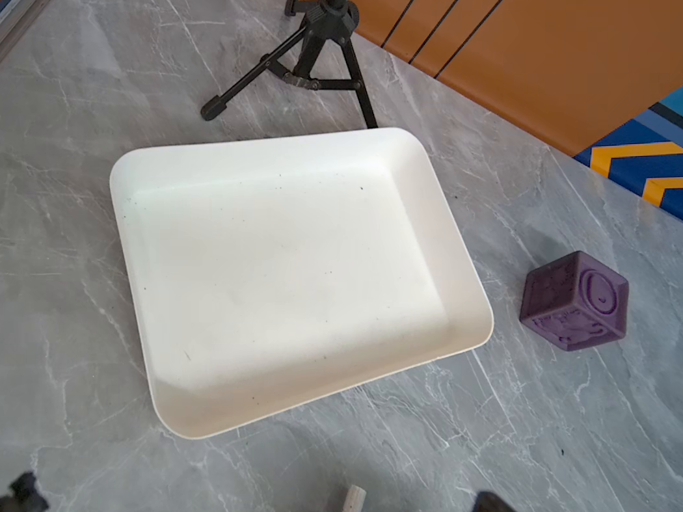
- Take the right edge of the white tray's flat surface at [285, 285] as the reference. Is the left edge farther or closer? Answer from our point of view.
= Closer
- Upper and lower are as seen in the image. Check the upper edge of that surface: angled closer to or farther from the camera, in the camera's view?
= Farther
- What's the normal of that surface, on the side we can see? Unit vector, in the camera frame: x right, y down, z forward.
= [0.43, -0.37, -0.82]
